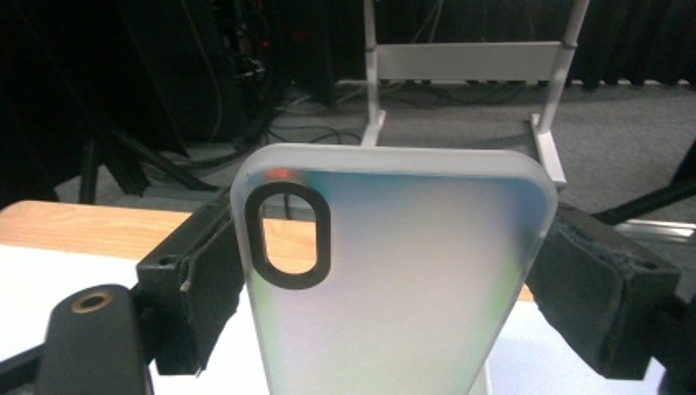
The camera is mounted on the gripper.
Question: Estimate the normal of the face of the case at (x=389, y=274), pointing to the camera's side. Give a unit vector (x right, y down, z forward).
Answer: (-0.01, 0.52, -0.85)

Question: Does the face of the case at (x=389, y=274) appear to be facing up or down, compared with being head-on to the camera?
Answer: Down

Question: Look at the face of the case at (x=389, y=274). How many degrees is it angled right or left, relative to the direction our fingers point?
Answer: Left by 1°

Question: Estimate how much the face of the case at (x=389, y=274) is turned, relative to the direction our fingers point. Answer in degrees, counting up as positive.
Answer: -13

